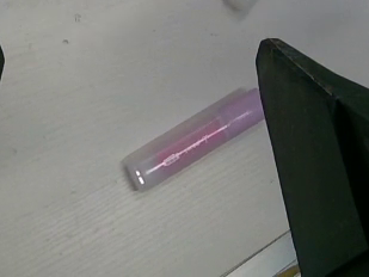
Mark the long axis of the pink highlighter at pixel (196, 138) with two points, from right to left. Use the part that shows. (262, 95) and (128, 181)
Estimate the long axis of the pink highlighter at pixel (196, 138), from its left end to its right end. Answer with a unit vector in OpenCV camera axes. [0.79, -0.49, 0.35]
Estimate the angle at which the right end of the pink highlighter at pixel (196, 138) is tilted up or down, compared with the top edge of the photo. 33 deg up.
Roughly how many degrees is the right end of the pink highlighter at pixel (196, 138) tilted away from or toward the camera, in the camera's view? 22 deg away from the camera.
